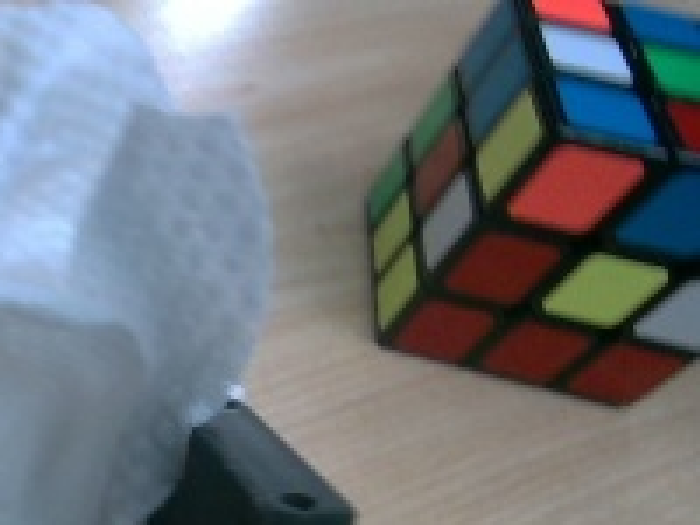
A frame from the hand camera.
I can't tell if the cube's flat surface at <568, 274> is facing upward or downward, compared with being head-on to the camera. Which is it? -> Downward
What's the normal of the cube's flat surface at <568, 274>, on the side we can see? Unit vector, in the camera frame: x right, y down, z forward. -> [0.01, 0.64, -0.77]
